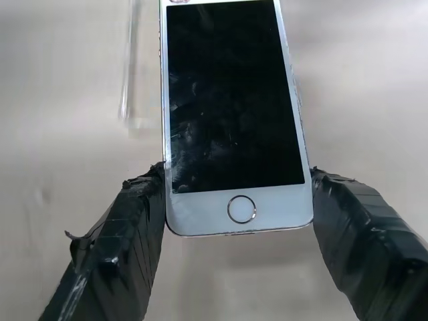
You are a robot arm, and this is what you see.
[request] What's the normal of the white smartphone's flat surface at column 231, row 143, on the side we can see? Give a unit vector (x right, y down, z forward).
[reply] [0.00, -0.26, -0.96]
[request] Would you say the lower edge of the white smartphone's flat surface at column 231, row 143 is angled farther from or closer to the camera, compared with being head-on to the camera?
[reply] Closer to the camera.
